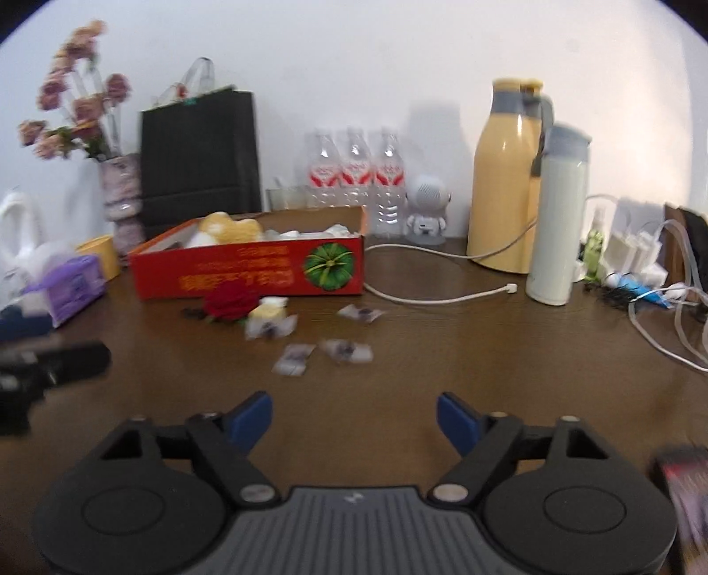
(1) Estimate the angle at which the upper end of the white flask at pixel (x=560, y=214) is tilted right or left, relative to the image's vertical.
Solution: 7 deg right
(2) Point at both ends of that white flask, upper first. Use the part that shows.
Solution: (x=566, y=123) and (x=544, y=304)
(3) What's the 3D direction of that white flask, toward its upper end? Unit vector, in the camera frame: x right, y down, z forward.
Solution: x=-0.02, y=-0.92, z=-0.39
